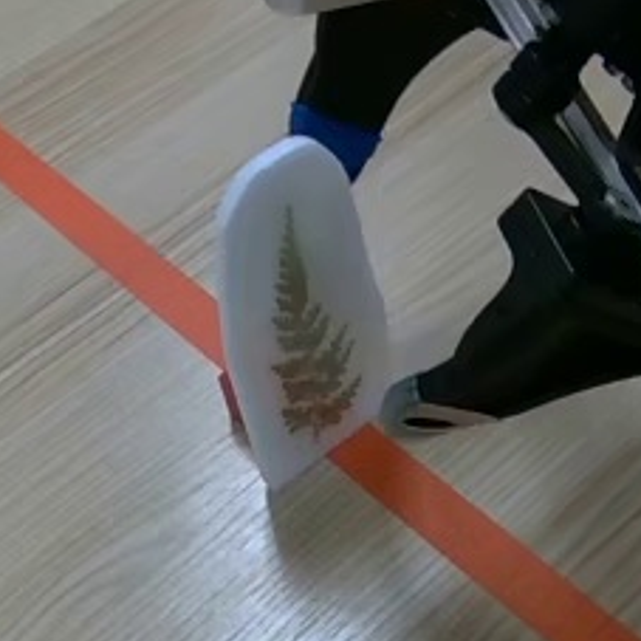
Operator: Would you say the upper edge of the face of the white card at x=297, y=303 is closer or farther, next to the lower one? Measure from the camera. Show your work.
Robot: Normal (right, down, forward): [0.52, 0.49, -0.70]
Result: closer
